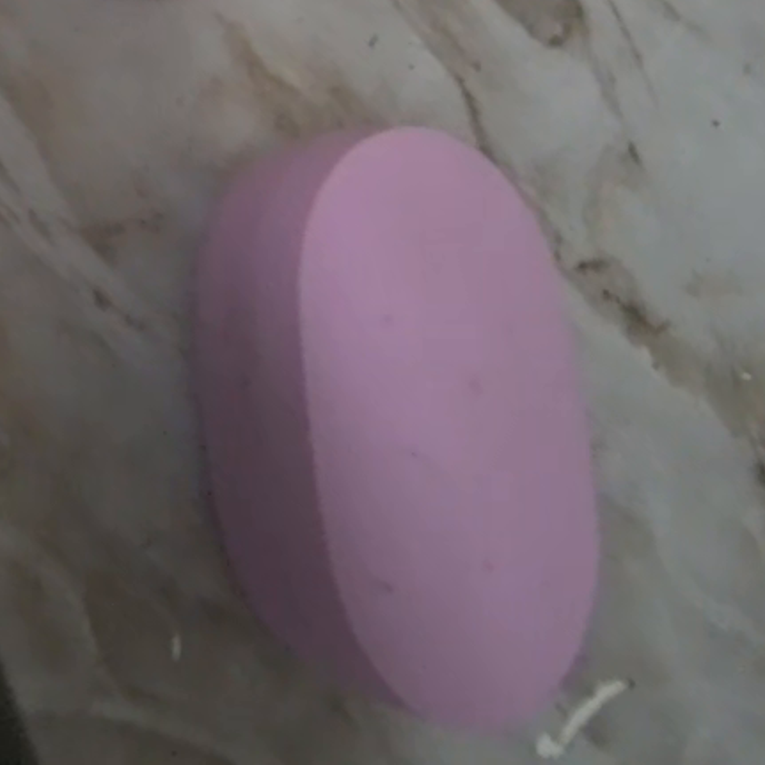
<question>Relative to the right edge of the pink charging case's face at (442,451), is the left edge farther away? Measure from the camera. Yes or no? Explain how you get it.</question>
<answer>Normal (right, down, forward): [0.68, 0.04, -0.74]
Result: no</answer>
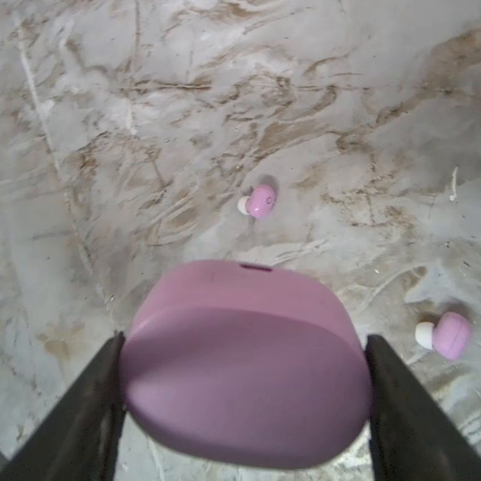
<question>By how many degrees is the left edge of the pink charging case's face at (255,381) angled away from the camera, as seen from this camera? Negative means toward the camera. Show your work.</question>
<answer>Normal (right, down, forward): [-0.05, 0.38, -0.92]
Result: 1</answer>
